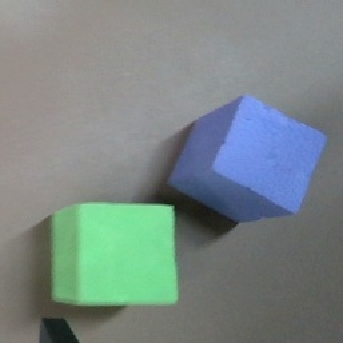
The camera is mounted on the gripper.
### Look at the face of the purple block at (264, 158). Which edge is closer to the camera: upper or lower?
The lower edge

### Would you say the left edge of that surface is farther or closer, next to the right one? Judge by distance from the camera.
Closer

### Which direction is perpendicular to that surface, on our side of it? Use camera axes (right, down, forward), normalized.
x=0.43, y=-0.21, z=-0.88

